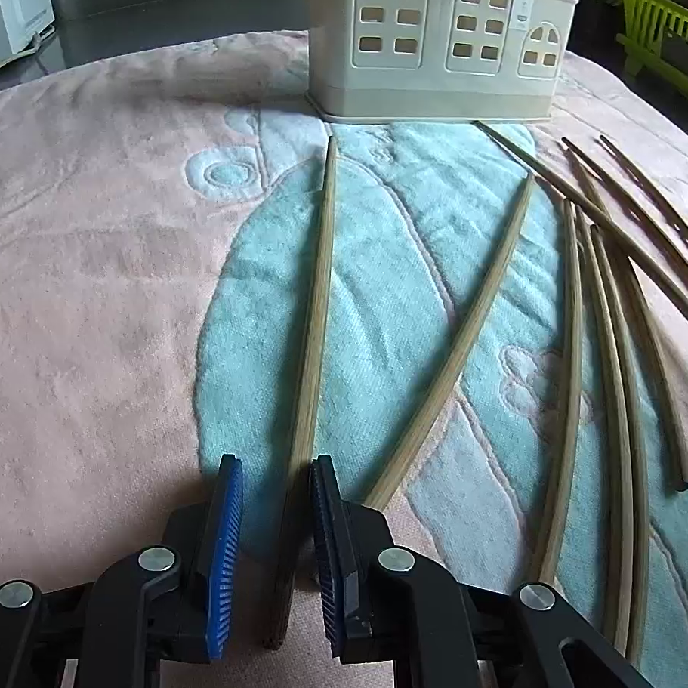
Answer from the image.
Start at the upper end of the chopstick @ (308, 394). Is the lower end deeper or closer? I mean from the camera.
closer
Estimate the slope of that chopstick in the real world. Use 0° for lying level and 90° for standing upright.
0°
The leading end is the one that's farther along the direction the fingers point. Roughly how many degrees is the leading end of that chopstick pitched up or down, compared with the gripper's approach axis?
up by 38°
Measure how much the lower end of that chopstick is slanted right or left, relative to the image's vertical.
left by 7°
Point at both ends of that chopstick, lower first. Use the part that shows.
(275, 649) and (334, 135)
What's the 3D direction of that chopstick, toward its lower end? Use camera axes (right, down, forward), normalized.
(-0.05, 0.78, -0.62)
